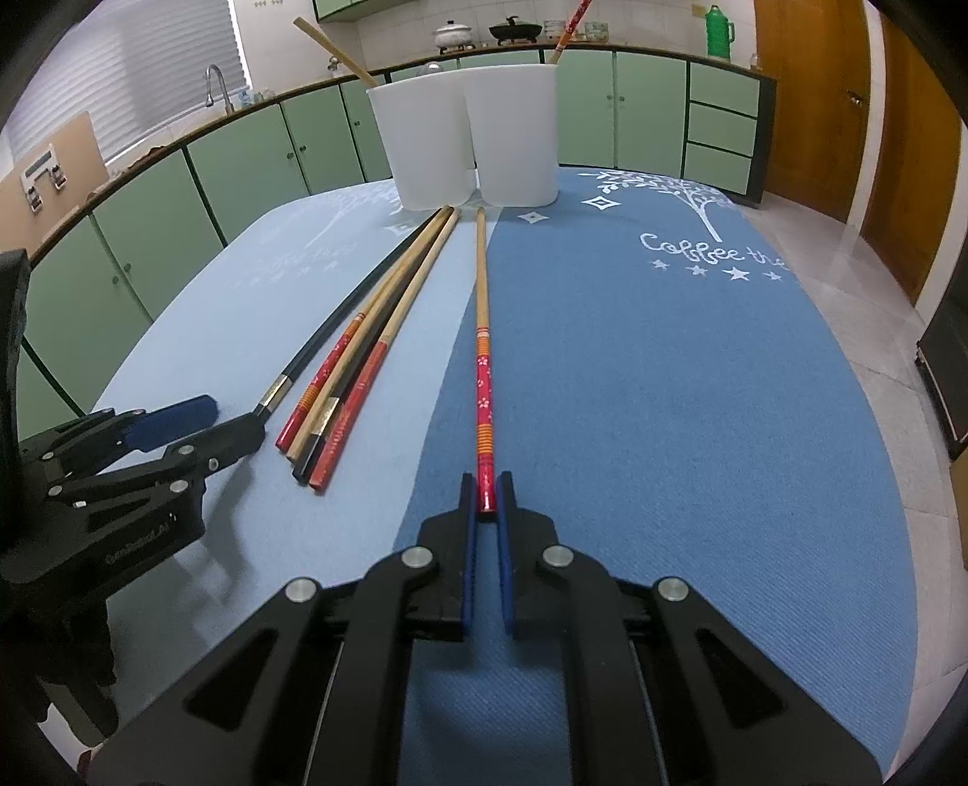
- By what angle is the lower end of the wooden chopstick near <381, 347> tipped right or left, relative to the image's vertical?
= 27 degrees left
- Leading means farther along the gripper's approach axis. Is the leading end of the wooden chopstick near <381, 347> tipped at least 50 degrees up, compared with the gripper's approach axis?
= no
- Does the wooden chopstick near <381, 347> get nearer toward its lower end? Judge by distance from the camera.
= yes
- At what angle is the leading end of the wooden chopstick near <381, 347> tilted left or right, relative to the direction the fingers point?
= 13 degrees right
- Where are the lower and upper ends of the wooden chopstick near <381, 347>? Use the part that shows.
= <316, 490> and <460, 211>
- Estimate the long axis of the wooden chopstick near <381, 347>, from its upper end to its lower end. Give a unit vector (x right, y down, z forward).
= (-0.19, 0.77, -0.61)
